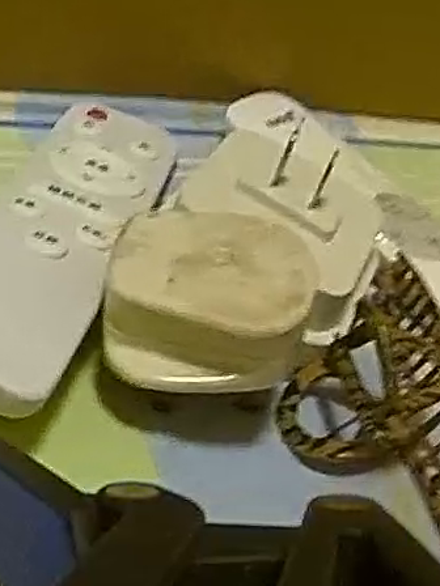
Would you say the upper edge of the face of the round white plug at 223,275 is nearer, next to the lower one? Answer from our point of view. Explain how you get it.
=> Normal (right, down, forward): (0.18, -0.71, -0.68)
Result: no
